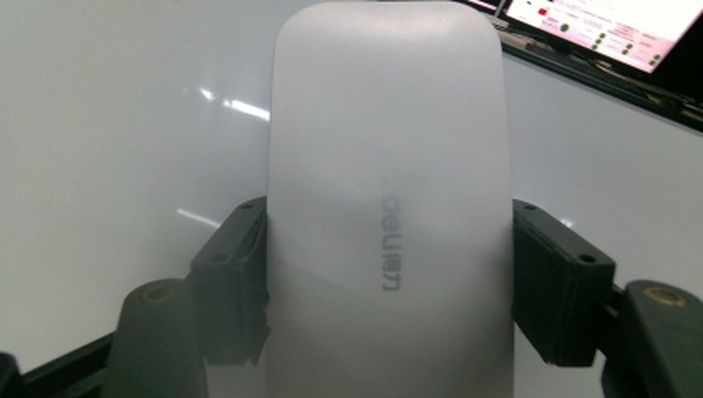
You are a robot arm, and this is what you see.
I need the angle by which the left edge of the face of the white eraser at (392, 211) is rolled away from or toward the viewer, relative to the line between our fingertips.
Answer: Away from the viewer by 2 degrees.
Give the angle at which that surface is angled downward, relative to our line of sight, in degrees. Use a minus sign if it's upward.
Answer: -3
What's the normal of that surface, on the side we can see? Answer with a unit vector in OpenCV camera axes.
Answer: x=-0.03, y=-0.08, z=-1.00
